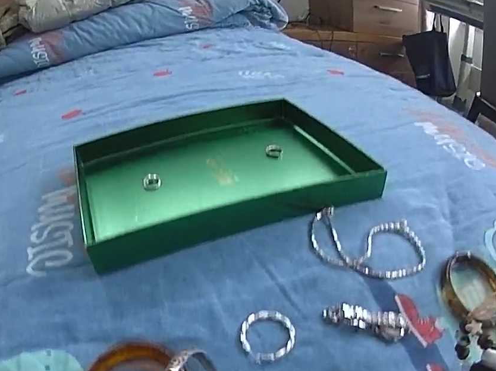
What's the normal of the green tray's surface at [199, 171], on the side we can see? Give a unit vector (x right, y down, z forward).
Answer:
x=-0.01, y=-0.83, z=-0.56
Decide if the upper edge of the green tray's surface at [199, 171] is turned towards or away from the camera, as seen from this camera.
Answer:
Away
